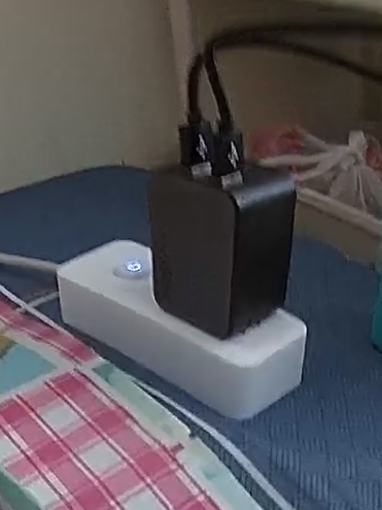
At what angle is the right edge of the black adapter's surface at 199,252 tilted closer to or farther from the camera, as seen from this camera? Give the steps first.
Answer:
Normal (right, down, forward): [-0.61, 0.34, -0.72]
Result: 40° closer to the camera
